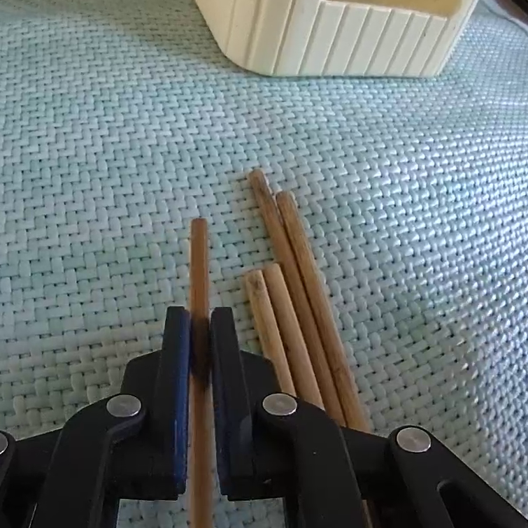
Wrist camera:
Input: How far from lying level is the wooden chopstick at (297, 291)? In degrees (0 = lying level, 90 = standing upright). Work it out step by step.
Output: Ends: lower (335, 414); upper (255, 169)
Axis, upper to lower (right, down, forward): x=0.27, y=0.86, z=-0.42
Up: x=0.24, y=-0.46, z=-0.86
Result: 2°
